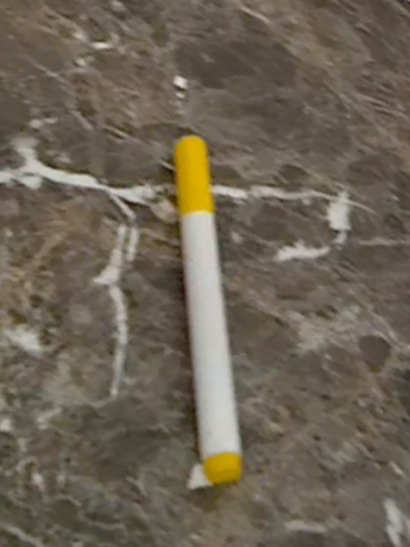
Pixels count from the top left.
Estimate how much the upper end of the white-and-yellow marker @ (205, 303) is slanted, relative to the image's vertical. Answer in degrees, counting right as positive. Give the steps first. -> Ends: upper (188, 135); lower (223, 484)
Result: -6
